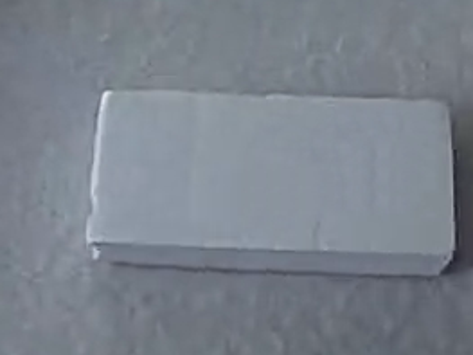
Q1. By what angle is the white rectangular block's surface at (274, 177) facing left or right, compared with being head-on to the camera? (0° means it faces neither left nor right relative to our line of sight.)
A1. Right by 3 degrees

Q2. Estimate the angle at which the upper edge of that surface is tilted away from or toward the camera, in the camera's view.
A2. Away from the camera by 20 degrees

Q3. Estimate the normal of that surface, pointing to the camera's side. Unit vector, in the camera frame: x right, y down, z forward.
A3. x=0.01, y=-0.34, z=-0.94

